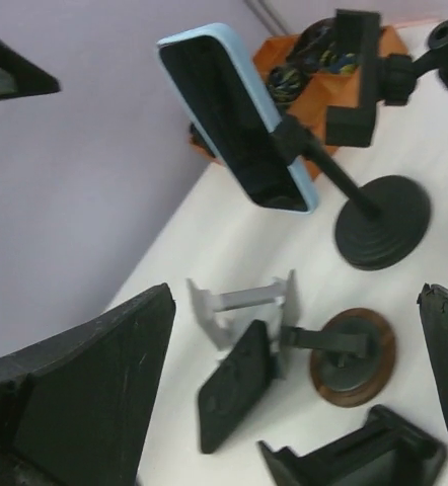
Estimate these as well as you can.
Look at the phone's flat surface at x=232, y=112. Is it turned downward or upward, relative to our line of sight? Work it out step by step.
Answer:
Normal (right, down, forward): x=-0.58, y=0.72, z=-0.38
Result: downward
